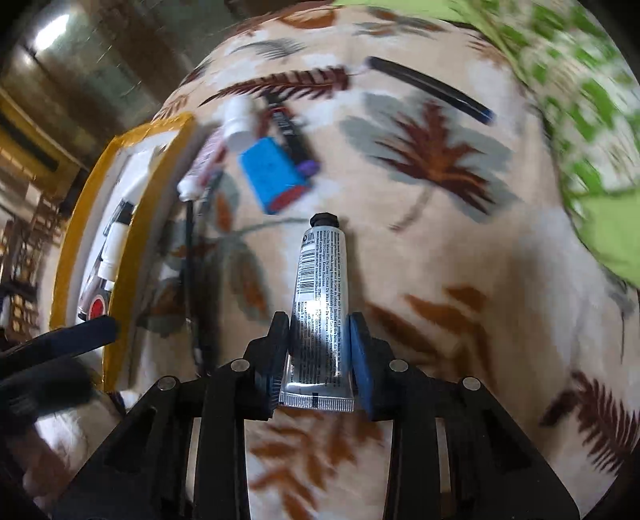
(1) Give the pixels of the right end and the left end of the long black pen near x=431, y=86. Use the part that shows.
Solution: x=492, y=121 and x=366, y=60
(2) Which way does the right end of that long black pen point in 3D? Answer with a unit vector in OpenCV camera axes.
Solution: x=0.61, y=0.69, z=-0.39
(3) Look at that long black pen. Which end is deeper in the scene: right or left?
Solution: Left.
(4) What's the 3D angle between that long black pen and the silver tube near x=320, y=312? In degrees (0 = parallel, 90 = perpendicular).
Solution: 40 deg.
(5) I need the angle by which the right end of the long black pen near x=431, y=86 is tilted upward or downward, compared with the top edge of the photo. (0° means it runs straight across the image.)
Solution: 26 deg down.
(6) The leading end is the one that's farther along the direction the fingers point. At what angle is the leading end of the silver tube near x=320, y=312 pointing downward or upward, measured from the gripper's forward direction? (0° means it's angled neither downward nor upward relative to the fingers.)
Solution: 52 deg up.
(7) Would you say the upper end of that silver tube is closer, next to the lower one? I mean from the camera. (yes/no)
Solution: No.
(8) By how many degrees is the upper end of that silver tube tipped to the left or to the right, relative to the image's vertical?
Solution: 3 deg right.
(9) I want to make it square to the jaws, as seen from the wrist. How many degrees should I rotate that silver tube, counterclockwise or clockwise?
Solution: Turn it 3 deg CCW.
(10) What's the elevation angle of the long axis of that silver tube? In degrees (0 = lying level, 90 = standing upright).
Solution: 4 deg.
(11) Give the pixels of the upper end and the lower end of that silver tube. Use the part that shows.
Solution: x=324, y=213 and x=315, y=411
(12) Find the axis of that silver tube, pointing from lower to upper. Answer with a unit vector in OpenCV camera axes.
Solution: x=0.04, y=-0.91, z=0.41
